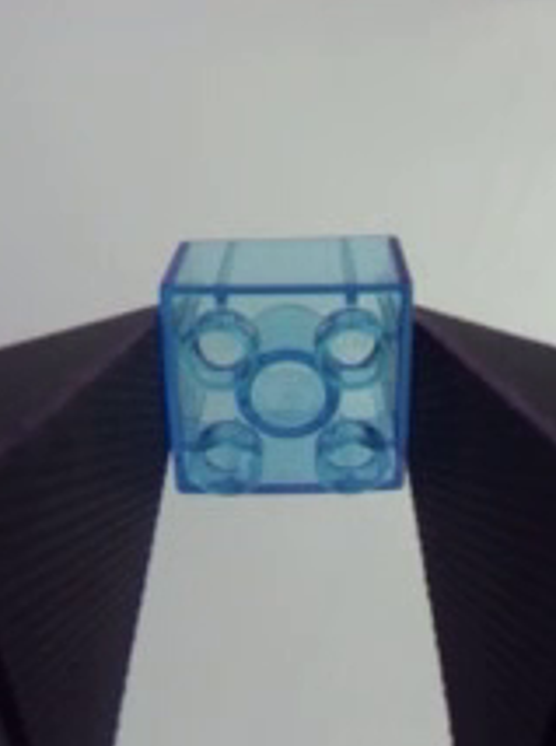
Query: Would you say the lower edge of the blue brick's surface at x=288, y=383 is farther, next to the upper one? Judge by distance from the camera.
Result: Yep
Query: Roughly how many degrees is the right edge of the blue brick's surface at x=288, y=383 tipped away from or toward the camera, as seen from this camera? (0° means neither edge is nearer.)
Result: Toward by 1°
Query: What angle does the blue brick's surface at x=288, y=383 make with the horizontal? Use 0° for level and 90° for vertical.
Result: 24°
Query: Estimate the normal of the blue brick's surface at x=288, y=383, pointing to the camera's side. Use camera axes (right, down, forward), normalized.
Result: (-0.03, 0.40, -0.91)
